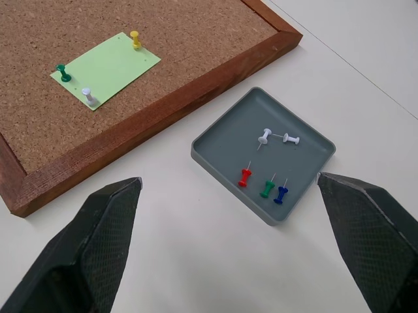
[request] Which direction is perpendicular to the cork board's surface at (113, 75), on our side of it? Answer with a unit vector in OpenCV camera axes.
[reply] (0.15, -0.43, -0.89)
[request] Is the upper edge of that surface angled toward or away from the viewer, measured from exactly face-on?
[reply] Away.
